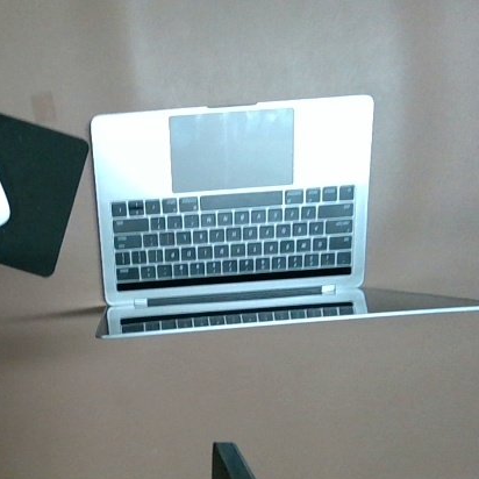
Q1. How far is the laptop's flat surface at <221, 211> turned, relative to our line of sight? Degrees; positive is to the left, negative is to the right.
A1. -14

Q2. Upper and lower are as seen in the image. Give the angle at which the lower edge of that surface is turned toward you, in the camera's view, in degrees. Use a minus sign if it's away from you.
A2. -4

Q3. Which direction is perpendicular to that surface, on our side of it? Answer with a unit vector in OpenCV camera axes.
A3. [0.27, 0.13, -0.95]

